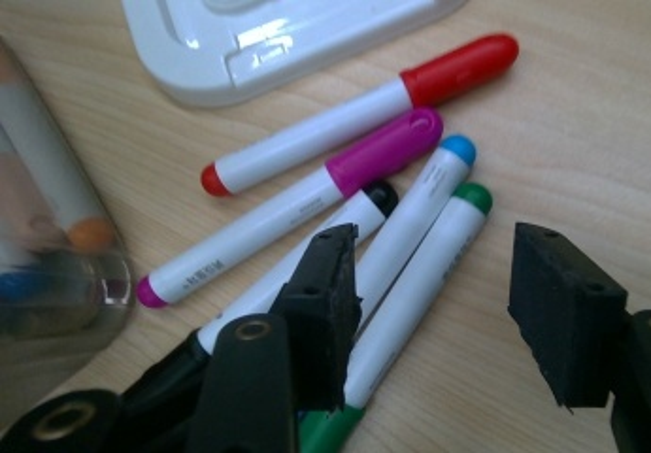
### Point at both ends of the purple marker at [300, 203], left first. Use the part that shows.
[139, 299] and [440, 119]

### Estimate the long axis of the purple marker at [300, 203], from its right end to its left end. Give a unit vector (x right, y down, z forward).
[-0.84, 0.51, 0.17]

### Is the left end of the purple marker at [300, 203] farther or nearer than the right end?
farther

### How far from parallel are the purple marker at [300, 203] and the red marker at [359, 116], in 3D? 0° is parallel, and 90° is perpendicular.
8 deg

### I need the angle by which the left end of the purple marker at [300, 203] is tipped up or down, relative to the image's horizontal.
31 deg down

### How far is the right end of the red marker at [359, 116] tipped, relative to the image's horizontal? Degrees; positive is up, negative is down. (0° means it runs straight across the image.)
24

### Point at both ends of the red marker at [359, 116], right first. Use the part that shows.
[517, 45] and [204, 186]

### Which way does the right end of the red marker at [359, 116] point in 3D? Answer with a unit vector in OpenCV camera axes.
[0.89, -0.39, -0.23]

